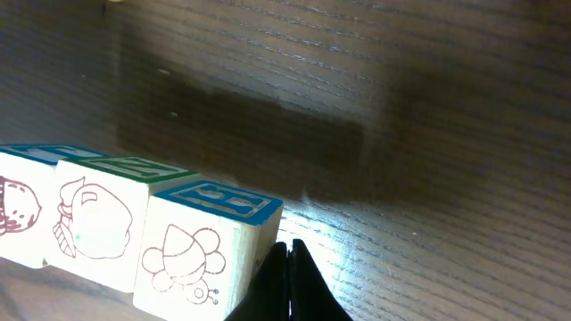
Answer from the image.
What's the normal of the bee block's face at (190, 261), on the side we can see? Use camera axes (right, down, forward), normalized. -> x=-0.23, y=0.07, z=-0.97
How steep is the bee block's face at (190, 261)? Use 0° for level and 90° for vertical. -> 10 degrees
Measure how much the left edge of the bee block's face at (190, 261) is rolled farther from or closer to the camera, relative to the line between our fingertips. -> Farther by 13 degrees
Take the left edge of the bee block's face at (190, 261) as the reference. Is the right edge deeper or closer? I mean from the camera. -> Closer
